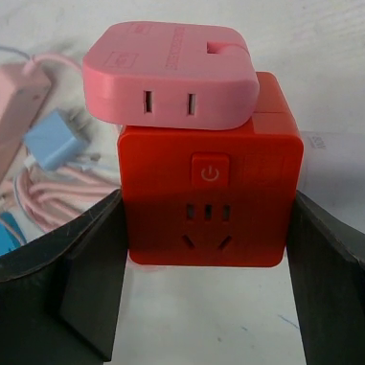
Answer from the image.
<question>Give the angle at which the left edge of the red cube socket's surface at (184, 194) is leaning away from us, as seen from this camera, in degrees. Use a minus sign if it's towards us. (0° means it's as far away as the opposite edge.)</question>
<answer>3</answer>
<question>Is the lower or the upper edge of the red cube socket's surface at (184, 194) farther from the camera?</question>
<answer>lower</answer>
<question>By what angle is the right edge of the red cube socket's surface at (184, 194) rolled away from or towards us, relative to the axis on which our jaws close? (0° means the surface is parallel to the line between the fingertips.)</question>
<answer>1 deg away</answer>
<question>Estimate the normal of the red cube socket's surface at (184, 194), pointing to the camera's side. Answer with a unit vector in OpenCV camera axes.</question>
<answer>x=-0.05, y=0.60, z=-0.80</answer>
